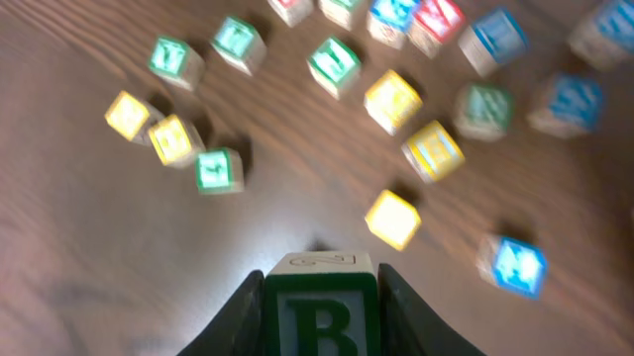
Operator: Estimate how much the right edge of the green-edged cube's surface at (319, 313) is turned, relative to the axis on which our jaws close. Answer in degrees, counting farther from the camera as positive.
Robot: -2
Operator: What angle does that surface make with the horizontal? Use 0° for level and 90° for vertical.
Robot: 4 degrees
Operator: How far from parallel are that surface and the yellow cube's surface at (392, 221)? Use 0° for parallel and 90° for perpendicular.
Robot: 6 degrees
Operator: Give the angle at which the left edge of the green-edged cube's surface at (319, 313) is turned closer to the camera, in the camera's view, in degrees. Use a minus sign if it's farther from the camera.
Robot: -1
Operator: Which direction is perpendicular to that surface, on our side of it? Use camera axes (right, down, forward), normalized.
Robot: x=-0.03, y=-0.07, z=-1.00
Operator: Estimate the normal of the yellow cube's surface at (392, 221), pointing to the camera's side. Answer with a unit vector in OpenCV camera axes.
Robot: x=-0.13, y=-0.04, z=-0.99
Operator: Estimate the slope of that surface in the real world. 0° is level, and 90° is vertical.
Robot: 2 degrees
